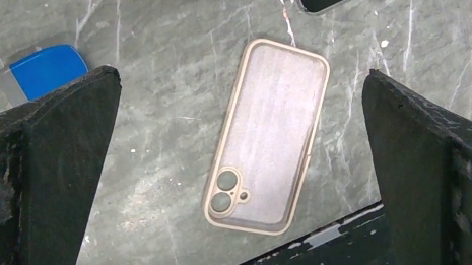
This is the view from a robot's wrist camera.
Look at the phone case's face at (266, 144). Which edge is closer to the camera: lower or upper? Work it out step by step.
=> Normal (right, down, forward): [0.24, 0.21, -0.95]
Result: Upper.
